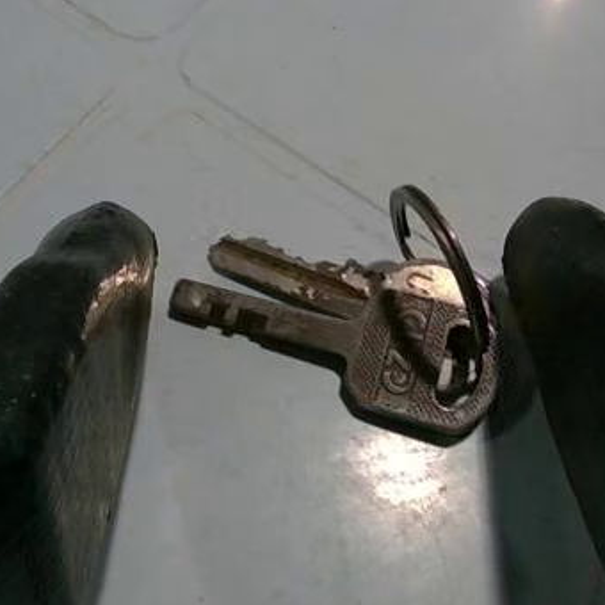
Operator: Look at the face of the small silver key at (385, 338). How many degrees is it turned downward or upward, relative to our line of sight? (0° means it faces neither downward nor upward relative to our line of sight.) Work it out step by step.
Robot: Normal (right, down, forward): [-0.08, -0.44, -0.90]
Result: Upward by 23°
